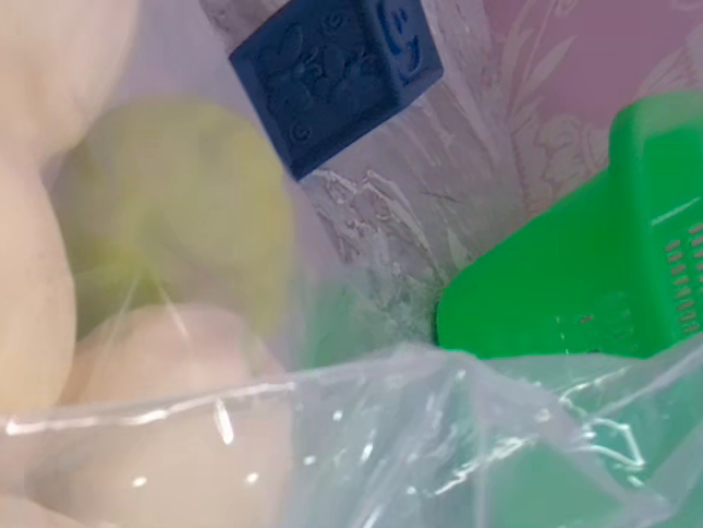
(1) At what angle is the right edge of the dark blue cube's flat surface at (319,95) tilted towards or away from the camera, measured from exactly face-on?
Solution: 19 degrees towards
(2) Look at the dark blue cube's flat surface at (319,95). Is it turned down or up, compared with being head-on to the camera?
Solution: down
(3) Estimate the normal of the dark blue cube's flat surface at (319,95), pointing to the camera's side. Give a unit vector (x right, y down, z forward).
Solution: (-0.28, 0.32, -0.90)
